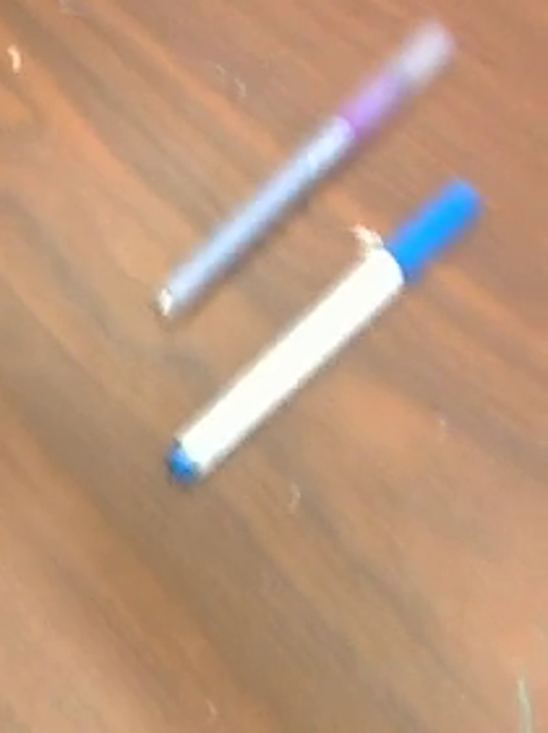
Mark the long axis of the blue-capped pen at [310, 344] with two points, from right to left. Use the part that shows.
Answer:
[474, 190] and [171, 474]
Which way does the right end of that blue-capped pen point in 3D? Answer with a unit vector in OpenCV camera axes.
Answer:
(0.68, -0.70, 0.21)
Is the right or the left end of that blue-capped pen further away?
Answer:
Right
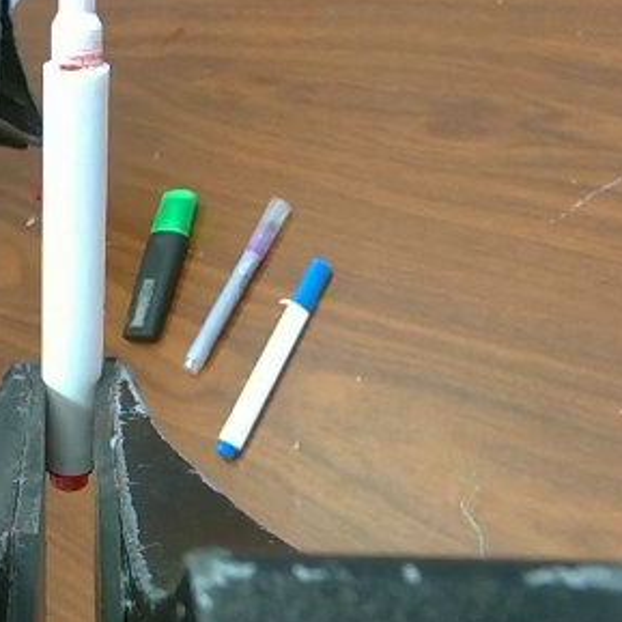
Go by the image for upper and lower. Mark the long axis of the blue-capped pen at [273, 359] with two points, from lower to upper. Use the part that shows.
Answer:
[221, 456] and [325, 262]
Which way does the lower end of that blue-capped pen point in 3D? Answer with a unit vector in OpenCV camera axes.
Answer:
(-0.43, 0.84, -0.33)
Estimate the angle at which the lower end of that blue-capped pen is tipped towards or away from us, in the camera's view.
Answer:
16° towards
